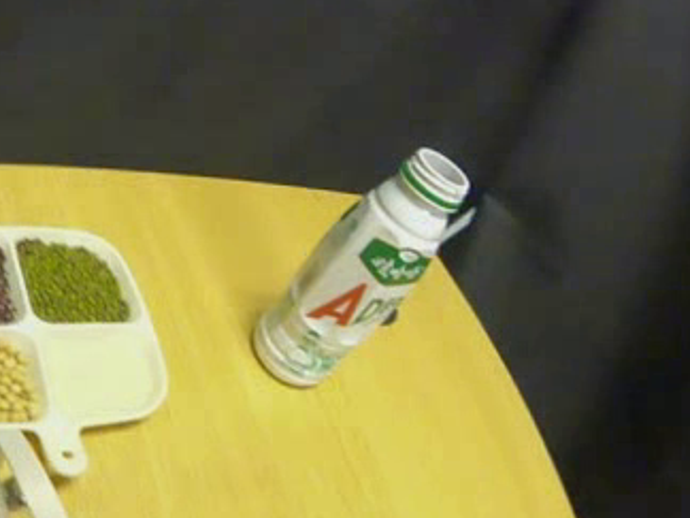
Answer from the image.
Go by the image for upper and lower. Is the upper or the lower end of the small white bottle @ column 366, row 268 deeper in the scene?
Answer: The lower end
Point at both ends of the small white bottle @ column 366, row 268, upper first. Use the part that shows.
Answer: column 454, row 161 and column 270, row 374
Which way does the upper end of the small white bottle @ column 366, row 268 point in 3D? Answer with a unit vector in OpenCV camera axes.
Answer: [0.55, -0.71, -0.43]
